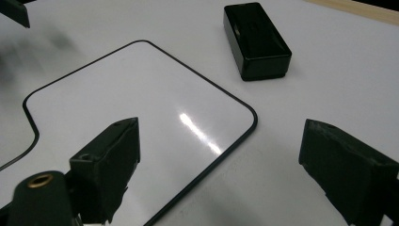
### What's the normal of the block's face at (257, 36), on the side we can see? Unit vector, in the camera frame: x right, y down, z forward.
x=-0.08, y=-0.62, z=-0.78

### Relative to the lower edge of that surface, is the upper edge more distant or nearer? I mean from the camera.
more distant

